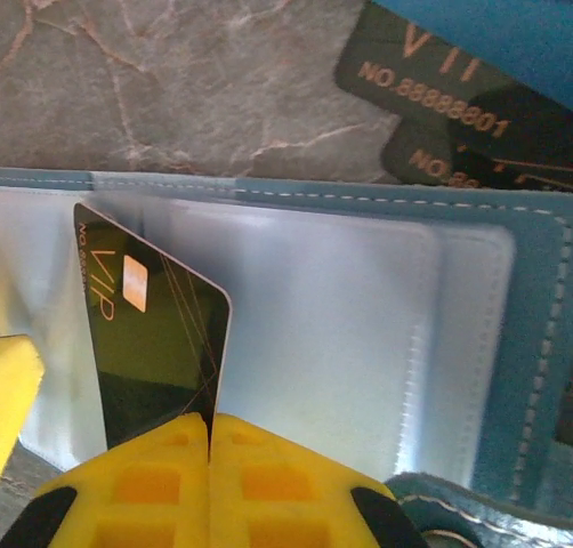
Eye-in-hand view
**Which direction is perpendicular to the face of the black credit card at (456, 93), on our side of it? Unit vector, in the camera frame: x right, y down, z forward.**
(-0.45, 0.26, -0.86)

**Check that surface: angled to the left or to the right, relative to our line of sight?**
To the left.

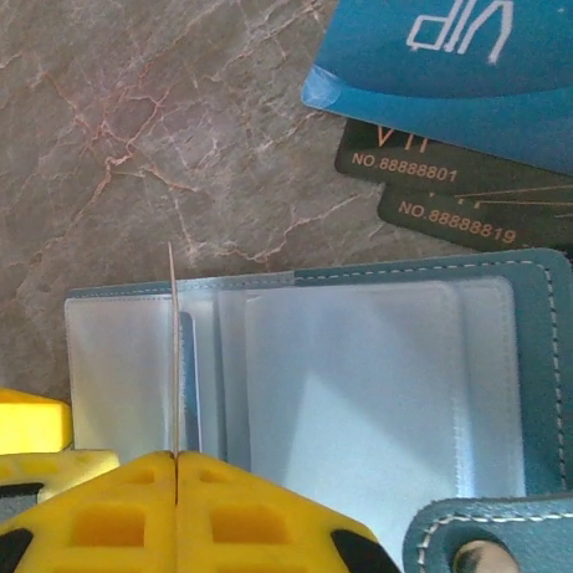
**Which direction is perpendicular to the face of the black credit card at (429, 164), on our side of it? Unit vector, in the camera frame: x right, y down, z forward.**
(-0.45, -0.01, -0.89)

